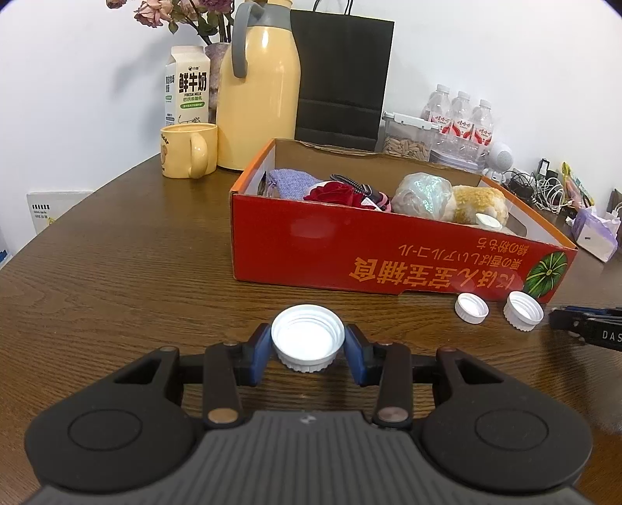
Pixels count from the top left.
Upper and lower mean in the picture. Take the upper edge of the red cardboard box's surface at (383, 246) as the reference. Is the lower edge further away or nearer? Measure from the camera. Further away
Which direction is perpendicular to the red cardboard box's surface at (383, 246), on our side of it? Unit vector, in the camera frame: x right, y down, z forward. x=-0.01, y=0.57, z=-0.82
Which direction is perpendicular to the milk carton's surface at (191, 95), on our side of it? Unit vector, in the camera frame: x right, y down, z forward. x=0.67, y=0.43, z=-0.61
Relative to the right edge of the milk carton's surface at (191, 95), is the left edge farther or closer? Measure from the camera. Closer
